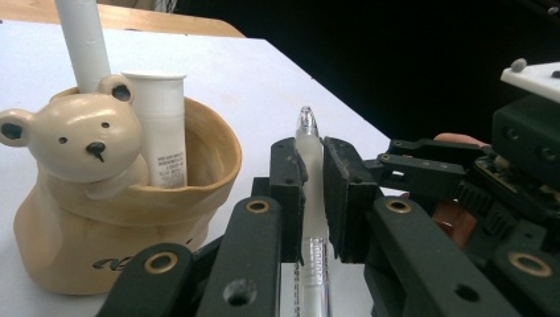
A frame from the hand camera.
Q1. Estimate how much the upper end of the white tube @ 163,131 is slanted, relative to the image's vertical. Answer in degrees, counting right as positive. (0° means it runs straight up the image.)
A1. -6

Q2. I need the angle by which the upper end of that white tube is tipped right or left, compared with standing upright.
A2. 23° left

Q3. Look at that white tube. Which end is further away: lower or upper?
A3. the lower end

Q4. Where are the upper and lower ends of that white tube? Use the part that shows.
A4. 156,71 and 169,189

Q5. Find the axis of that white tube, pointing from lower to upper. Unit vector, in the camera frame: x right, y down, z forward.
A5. (0.03, -0.94, -0.35)

